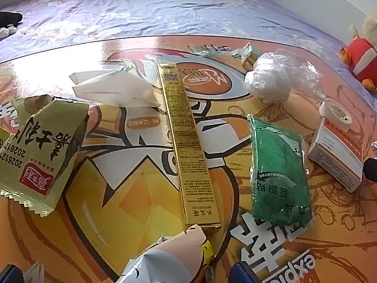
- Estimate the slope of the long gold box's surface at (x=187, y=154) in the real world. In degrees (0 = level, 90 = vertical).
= 3 degrees.
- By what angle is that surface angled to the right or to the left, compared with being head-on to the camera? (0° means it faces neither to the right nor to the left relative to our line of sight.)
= Right by 10 degrees.
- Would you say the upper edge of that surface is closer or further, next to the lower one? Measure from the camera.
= Further.
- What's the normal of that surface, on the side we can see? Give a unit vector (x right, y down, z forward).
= [0.13, -0.70, -0.70]
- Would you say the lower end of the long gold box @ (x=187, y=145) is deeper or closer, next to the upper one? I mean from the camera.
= Closer.
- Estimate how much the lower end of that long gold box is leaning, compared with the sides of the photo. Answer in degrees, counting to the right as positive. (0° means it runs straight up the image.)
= 13
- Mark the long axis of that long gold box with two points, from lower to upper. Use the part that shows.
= (x=204, y=229) and (x=165, y=62)
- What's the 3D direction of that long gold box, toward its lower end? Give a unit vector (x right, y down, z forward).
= [0.17, 0.71, -0.68]
